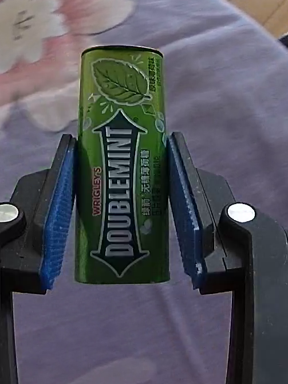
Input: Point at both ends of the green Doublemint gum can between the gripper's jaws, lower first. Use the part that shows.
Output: (x=123, y=285) and (x=122, y=46)
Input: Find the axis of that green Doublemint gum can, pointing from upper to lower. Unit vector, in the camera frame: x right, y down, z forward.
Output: [0.02, 1.00, -0.07]
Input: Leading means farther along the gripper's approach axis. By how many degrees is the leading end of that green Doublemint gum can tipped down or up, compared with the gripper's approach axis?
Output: Up by 49 degrees
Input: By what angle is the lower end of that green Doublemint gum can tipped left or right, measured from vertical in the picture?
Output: 0 degrees
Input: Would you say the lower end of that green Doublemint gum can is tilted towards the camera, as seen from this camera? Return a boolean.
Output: True
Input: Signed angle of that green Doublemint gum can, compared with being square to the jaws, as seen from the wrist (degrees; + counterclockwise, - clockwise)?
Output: 0
